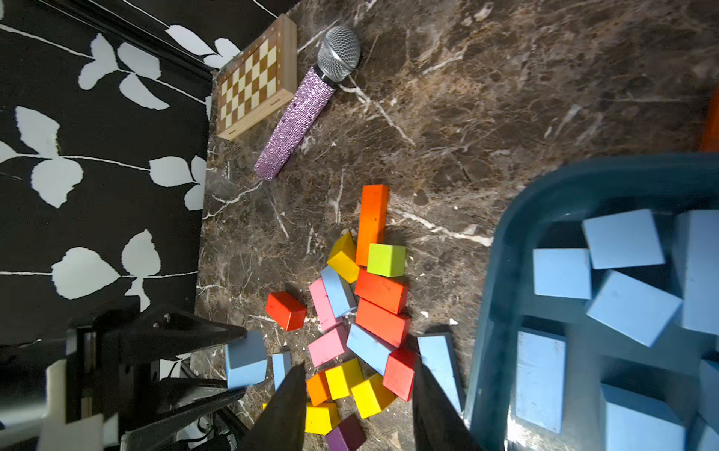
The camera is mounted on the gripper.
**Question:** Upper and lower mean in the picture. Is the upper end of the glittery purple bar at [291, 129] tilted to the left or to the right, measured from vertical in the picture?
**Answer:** To the right

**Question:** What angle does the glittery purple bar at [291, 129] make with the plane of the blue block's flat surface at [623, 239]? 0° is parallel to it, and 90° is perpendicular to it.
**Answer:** 2°

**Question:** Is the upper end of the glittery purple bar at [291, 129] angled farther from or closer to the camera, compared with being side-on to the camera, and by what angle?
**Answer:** 28° closer to the camera

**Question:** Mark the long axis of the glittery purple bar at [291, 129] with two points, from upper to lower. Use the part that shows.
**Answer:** [323, 78] and [261, 177]

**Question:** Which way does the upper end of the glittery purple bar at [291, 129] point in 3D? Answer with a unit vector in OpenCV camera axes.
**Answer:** (0.65, -0.56, -0.51)

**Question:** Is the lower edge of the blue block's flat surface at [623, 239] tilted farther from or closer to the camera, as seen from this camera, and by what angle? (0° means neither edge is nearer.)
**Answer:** 3° closer to the camera

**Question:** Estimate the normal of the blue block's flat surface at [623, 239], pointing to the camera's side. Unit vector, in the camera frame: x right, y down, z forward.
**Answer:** (-0.62, -0.09, -0.78)

